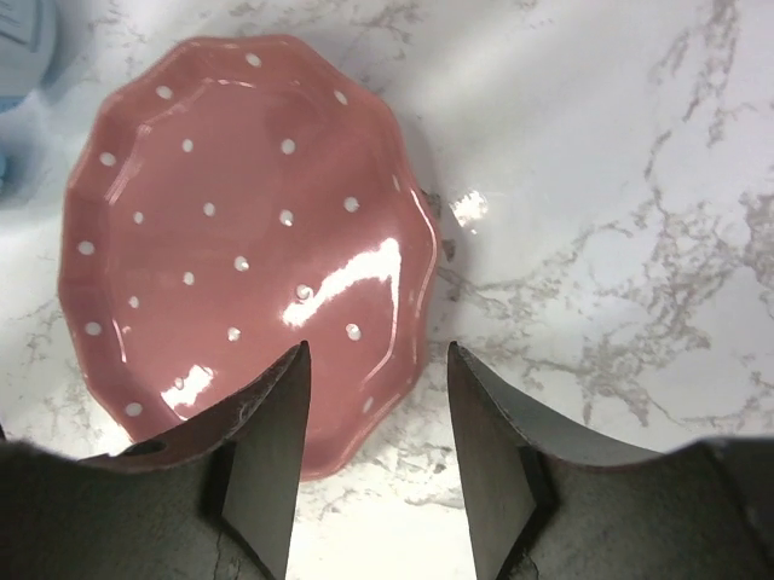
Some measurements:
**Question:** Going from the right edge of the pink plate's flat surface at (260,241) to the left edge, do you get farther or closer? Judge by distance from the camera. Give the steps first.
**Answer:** Normal (right, down, forward): x=-0.35, y=0.06, z=-0.93
Result: Farther

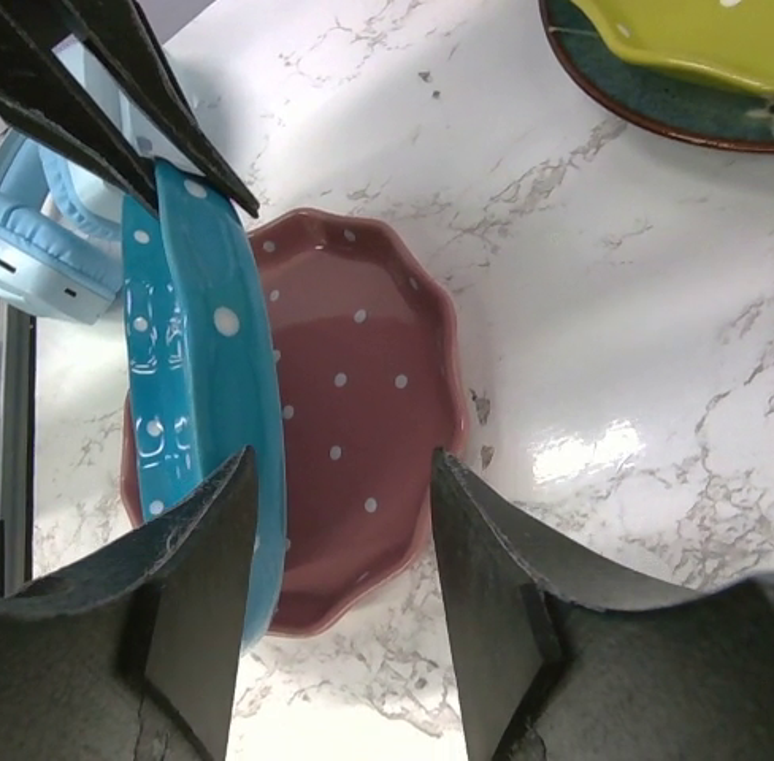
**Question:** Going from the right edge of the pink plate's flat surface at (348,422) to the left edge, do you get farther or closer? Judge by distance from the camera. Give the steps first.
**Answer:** Normal (right, down, forward): x=-0.50, y=-0.22, z=-0.84
Result: Farther

